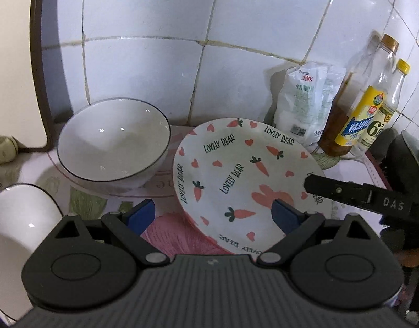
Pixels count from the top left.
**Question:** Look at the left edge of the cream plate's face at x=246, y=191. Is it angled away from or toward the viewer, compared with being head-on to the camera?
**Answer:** Toward the viewer

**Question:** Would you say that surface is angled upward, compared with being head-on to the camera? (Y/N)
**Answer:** Y

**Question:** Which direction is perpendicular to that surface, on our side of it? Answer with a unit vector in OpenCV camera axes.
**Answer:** (0.21, -0.61, -0.76)

